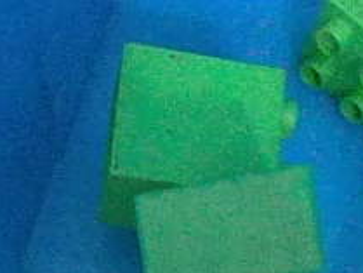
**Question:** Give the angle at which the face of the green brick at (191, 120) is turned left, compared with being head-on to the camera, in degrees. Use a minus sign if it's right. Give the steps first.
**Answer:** Normal (right, down, forward): [0.12, -0.43, -0.90]
Result: -8

